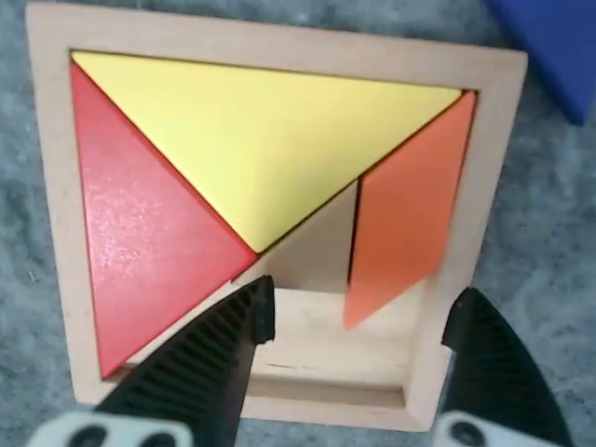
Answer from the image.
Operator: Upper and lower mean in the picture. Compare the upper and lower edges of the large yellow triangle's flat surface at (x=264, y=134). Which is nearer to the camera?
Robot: upper
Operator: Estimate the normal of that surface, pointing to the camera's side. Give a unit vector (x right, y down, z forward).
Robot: (-0.02, 0.36, -0.93)
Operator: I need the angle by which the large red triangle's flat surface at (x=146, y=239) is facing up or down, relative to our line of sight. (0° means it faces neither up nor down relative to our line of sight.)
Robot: 24 deg down
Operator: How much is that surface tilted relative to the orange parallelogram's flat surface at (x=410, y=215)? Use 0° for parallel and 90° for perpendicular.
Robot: 0 deg
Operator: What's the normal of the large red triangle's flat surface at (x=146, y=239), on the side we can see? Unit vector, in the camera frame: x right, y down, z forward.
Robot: (-0.03, 0.35, -0.93)
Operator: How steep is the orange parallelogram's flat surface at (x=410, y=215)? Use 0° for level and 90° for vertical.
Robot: 0 deg
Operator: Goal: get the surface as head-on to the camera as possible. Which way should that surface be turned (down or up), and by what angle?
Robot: turn it 21 deg up
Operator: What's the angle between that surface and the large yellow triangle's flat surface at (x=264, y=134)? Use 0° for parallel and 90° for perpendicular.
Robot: 0 deg
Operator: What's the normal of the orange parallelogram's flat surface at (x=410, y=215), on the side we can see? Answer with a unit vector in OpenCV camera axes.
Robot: (-0.02, 0.36, -0.93)
